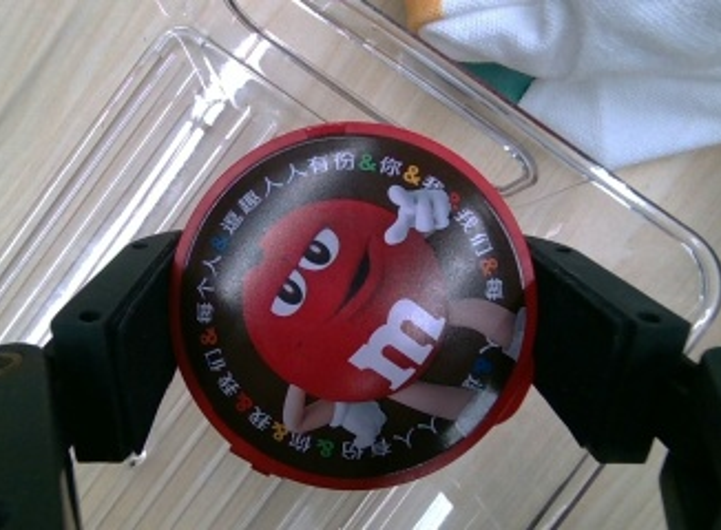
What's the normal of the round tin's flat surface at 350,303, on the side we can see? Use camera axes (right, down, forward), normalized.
(0.04, -0.02, -1.00)
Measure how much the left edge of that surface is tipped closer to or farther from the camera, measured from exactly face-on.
1° closer.
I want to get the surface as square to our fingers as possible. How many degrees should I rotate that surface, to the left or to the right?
Turn it 3° right.
